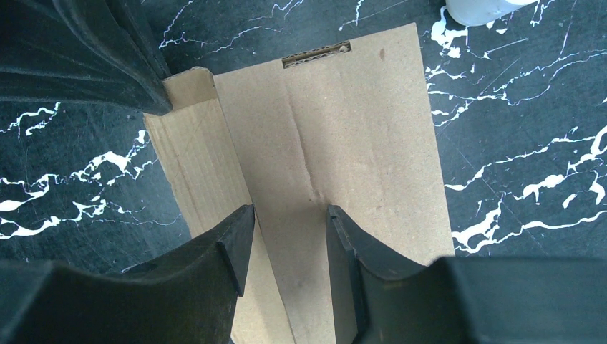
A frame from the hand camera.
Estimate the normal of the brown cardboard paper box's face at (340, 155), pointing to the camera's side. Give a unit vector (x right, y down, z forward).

x=0.05, y=0.21, z=-0.98

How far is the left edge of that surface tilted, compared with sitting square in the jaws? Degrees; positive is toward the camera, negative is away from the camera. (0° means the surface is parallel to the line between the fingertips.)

2

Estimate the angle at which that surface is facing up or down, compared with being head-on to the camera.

down by 9 deg

